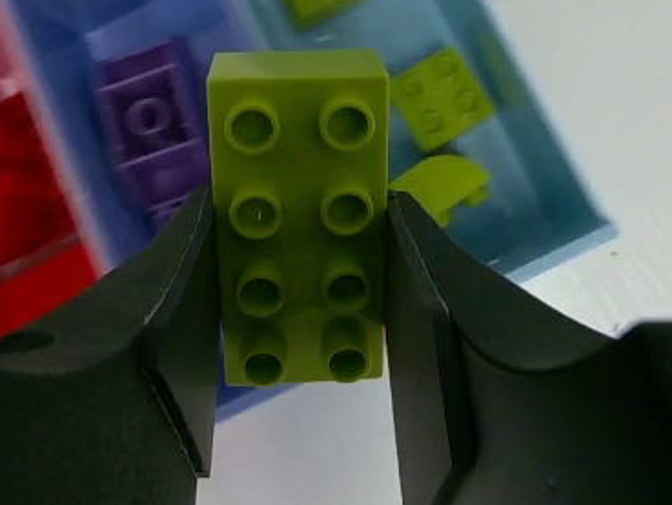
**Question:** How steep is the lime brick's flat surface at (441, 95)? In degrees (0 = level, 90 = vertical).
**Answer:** 1°

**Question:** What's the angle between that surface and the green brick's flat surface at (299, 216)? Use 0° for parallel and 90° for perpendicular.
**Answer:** 28°

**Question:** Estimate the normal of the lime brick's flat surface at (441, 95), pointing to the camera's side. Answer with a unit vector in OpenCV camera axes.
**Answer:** (-0.07, 0.03, -1.00)

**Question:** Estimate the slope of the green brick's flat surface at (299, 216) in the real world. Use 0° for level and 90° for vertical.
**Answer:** 28°

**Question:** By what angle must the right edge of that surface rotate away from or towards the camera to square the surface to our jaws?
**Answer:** turn it towards the camera by 3°

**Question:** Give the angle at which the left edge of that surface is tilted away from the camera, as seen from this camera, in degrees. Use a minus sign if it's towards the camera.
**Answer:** -2

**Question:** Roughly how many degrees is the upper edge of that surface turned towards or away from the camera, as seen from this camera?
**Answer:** towards by 25°

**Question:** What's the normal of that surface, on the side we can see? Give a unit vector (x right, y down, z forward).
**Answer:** (0.08, 0.47, -0.88)

